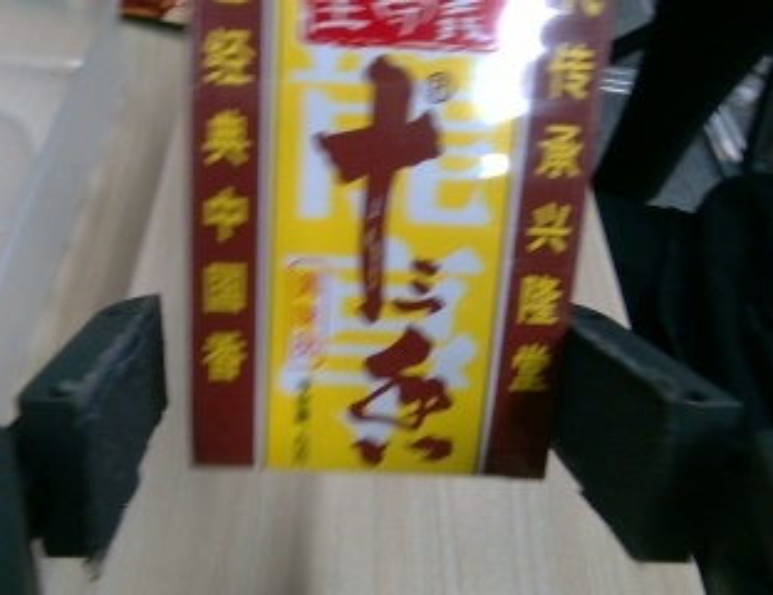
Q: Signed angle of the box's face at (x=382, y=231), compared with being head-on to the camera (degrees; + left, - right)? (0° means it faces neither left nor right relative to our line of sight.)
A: -7
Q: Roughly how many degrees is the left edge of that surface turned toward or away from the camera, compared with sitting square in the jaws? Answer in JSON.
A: {"direction": "away", "degrees": 2}
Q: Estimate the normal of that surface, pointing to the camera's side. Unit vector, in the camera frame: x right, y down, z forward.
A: (0.13, 0.18, -0.97)
